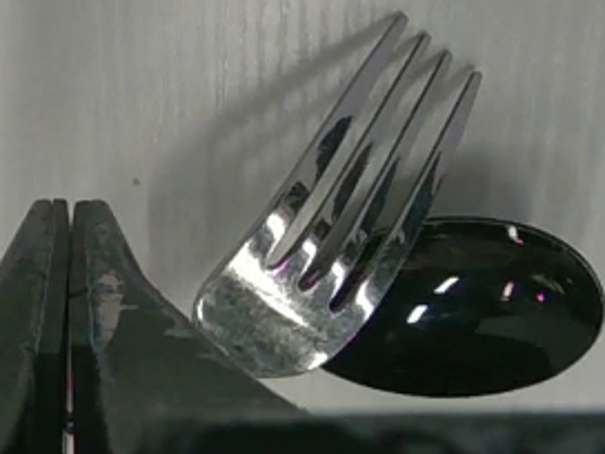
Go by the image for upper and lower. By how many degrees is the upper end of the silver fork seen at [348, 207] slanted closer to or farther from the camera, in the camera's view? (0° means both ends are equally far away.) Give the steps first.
Ends: upper [449, 41]; lower [248, 370]
Axis, lower to upper (right, down, forward): [0.52, -0.85, 0.07]
Result: Farther by 6 deg.
